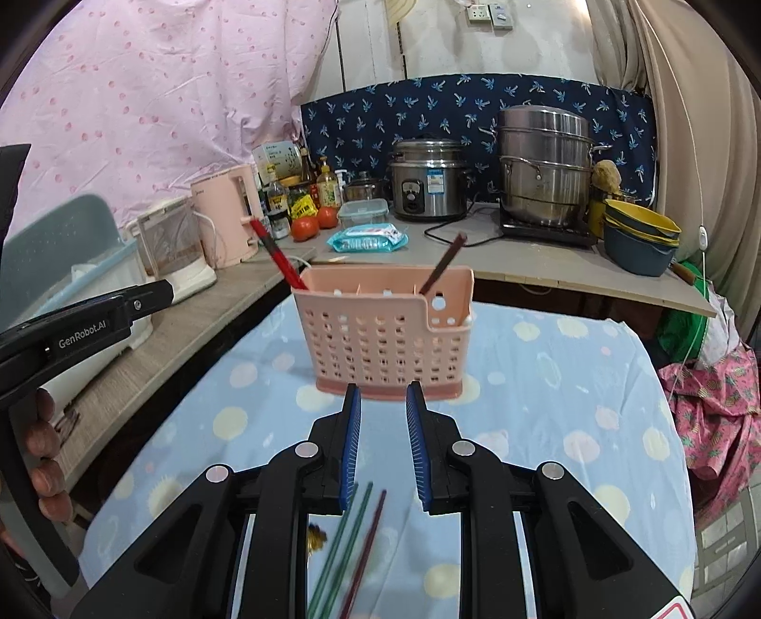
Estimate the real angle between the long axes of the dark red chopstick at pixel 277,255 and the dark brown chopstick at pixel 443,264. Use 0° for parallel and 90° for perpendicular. 47 degrees
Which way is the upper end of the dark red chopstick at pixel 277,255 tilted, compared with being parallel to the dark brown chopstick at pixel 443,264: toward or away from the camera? away from the camera
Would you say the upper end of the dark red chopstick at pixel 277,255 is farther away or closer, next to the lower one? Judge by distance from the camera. closer
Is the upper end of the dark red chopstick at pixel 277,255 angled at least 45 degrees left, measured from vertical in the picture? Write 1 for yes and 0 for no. 0
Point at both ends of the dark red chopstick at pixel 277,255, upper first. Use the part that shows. 252,217 and 303,292
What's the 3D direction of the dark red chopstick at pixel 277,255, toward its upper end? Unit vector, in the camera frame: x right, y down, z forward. x=-0.41, y=-0.73, z=-0.55
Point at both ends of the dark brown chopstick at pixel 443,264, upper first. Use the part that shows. 464,233 and 421,294
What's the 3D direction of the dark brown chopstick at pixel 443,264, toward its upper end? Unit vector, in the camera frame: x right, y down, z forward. x=0.36, y=-0.60, z=-0.72
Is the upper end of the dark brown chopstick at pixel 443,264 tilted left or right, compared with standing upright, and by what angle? right by 29 degrees
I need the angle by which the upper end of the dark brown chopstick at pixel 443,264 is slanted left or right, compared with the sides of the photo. right by 35 degrees
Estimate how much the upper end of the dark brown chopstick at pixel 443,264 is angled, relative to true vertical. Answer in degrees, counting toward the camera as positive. 12
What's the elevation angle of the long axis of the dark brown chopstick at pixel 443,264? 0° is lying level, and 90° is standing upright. 60 degrees
